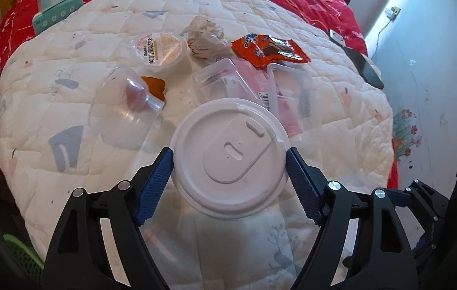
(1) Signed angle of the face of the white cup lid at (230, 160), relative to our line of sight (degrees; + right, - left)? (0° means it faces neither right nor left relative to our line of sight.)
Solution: -1
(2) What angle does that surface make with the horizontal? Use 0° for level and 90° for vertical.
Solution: 22°
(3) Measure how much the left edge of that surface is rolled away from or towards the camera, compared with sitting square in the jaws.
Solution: 2° away
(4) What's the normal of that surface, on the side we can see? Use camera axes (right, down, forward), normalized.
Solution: (-0.03, -0.15, -0.99)
